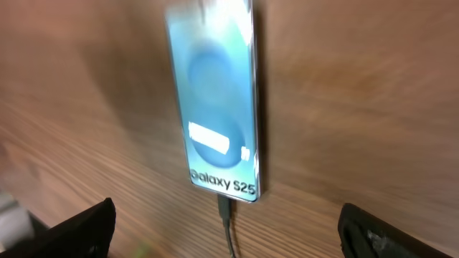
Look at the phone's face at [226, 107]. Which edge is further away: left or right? Left.
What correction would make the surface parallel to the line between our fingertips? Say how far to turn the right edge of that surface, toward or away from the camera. Turn it 29° away from the camera.
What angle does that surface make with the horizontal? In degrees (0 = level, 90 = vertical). 2°.
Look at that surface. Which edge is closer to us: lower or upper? Upper.
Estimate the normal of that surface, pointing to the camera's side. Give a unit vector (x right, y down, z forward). x=-0.48, y=0.29, z=-0.83
